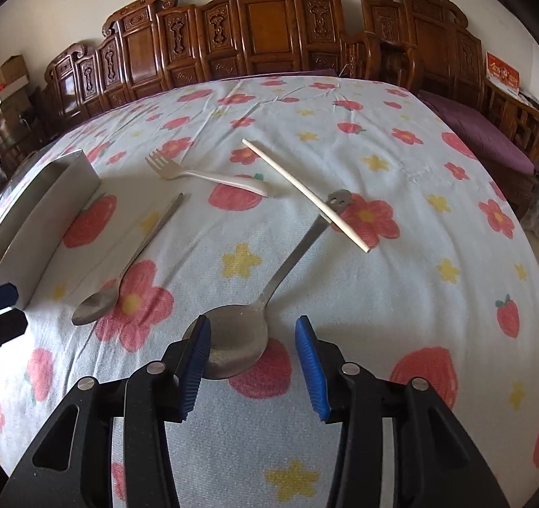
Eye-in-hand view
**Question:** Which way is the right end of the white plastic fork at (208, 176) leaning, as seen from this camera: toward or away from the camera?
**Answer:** Toward.

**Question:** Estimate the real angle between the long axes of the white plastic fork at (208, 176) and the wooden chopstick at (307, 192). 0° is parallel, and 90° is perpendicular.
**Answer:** 30°.

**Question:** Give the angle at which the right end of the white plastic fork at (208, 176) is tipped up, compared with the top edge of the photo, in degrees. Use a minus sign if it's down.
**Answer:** -11

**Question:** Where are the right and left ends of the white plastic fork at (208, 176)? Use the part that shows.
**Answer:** (272, 190) and (143, 165)

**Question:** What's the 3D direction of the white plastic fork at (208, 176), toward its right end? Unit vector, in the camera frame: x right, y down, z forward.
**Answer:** [0.85, 0.34, -0.40]

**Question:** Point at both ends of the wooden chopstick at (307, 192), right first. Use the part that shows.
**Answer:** (368, 252) and (242, 139)

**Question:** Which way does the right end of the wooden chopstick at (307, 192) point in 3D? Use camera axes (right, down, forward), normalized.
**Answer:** [0.48, 0.67, -0.56]

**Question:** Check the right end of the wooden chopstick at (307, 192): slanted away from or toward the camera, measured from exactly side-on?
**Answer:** Toward.

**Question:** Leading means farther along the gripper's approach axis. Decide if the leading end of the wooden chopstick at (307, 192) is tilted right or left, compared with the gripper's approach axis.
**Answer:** Left.

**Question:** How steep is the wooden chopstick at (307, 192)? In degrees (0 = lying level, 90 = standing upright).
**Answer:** 1°.

